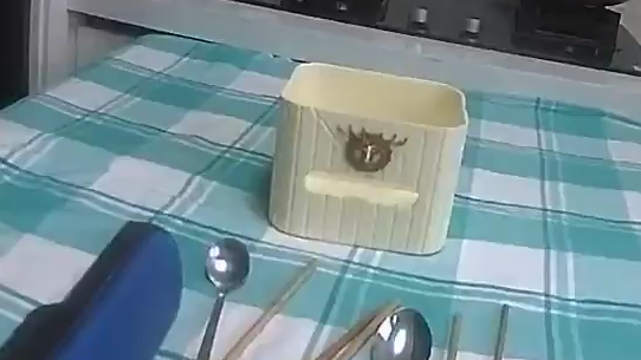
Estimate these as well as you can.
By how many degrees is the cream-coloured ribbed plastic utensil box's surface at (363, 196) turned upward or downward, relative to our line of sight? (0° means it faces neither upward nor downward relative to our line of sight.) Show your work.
Normal (right, down, forward): (-0.13, 0.43, -0.89)
Result: 27 degrees downward.
